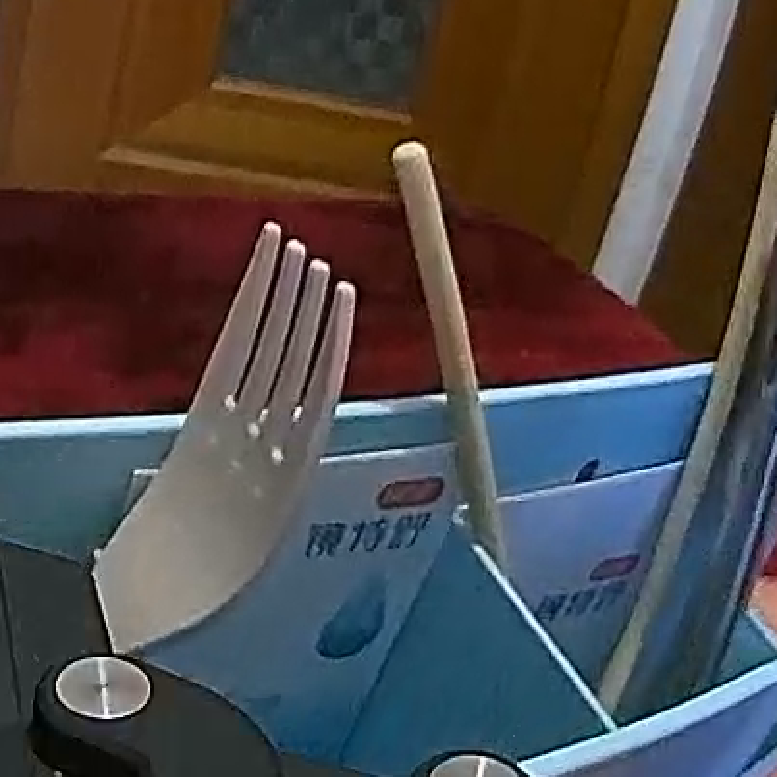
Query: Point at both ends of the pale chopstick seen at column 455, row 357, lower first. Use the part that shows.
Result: column 493, row 572 and column 407, row 143
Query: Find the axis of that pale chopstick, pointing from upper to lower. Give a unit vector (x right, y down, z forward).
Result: x=0.21, y=0.83, z=0.52
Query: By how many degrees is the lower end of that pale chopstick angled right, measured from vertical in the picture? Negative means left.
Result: 11
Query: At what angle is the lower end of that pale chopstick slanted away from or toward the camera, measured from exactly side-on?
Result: 32° away from the camera
